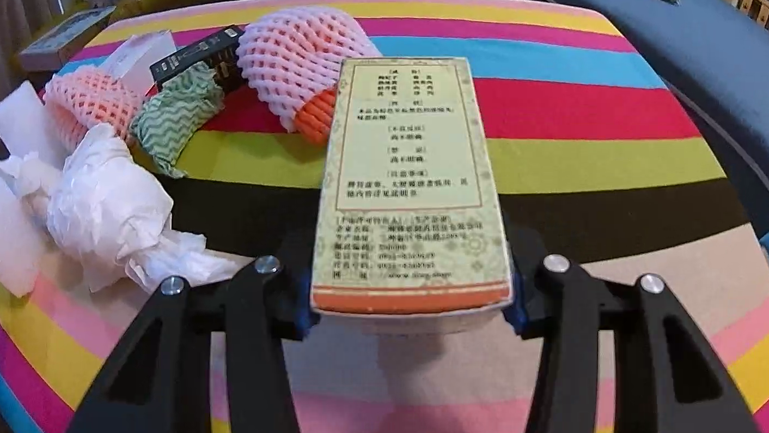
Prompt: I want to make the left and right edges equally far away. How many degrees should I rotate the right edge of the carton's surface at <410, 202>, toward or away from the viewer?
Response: 0 degrees

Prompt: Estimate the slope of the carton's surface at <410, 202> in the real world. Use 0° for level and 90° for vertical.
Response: 3 degrees

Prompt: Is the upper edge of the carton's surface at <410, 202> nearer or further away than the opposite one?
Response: further away

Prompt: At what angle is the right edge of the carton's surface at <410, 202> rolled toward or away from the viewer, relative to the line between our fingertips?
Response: 0 degrees

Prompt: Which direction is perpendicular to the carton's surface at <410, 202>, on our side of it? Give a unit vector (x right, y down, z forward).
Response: x=-0.06, y=-0.48, z=-0.87

